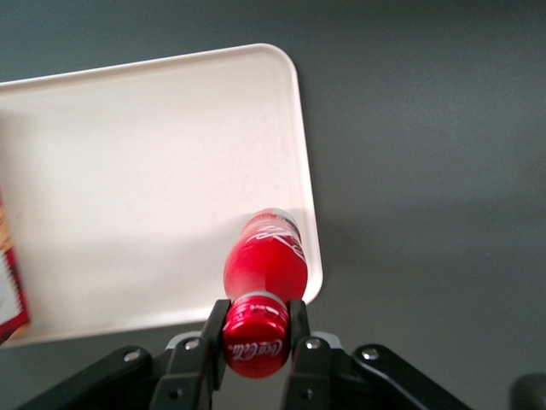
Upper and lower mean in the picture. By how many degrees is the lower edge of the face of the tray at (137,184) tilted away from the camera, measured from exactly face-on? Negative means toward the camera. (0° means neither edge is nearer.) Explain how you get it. Normal (right, down, forward): (0.01, 0.12, -0.99)
Result: 4
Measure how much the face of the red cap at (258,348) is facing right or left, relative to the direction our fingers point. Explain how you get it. Normal (right, down, forward): (0.03, 0.15, -0.99)
Fingers: (0.02, -0.13, 0.99)
Result: right by 3 deg
